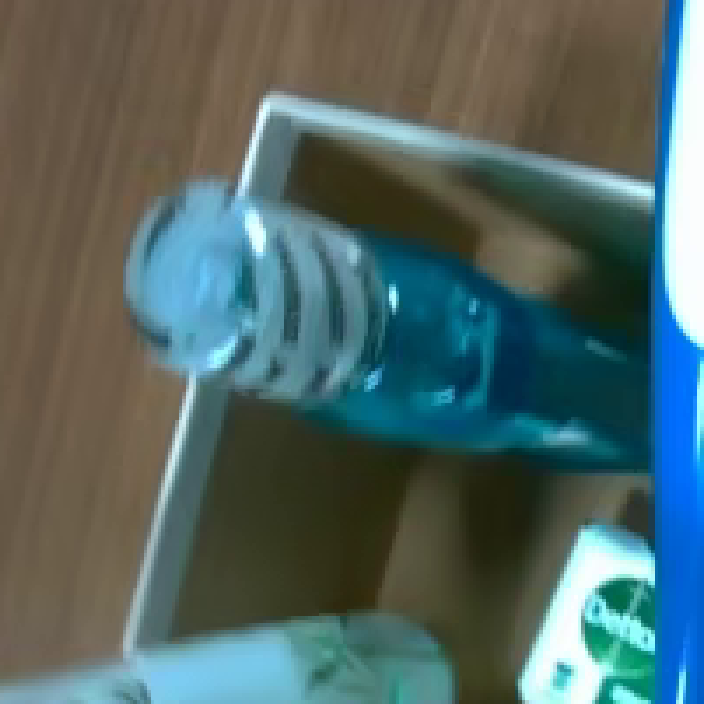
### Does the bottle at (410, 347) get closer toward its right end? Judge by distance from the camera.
no

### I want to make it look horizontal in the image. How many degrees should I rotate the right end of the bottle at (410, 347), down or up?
turn it 18° up

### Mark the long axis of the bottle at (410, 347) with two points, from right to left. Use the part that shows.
(658, 429) and (129, 256)

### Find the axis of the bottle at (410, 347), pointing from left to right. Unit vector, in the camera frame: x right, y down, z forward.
(0.76, 0.22, 0.61)

